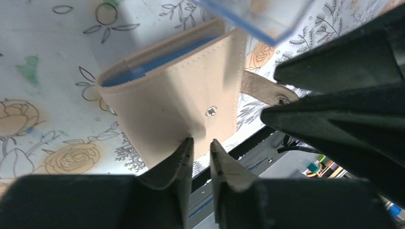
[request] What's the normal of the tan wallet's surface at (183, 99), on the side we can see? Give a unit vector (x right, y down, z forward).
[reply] x=0.51, y=0.63, z=-0.59
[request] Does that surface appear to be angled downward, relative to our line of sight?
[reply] yes
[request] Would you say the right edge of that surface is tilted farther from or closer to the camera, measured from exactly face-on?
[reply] farther
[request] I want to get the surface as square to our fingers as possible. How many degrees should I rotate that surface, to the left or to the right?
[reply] turn it left by 31°
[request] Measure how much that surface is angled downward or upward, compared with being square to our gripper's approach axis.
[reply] up by 3°
